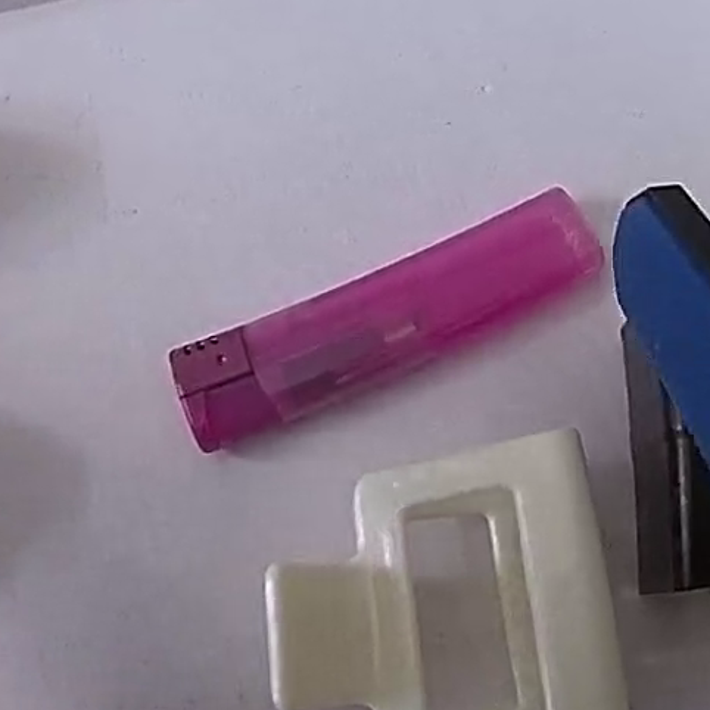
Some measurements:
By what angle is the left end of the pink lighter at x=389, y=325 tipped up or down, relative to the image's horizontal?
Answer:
25° down
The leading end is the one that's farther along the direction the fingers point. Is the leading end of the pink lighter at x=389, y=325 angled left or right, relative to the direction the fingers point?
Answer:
right
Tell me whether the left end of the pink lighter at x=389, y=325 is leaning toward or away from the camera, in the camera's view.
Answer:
toward
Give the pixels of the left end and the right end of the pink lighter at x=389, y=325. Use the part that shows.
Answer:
x=182, y=413 and x=589, y=221
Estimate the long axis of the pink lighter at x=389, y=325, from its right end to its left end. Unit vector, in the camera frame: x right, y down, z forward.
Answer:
x=-0.90, y=0.42, z=-0.12
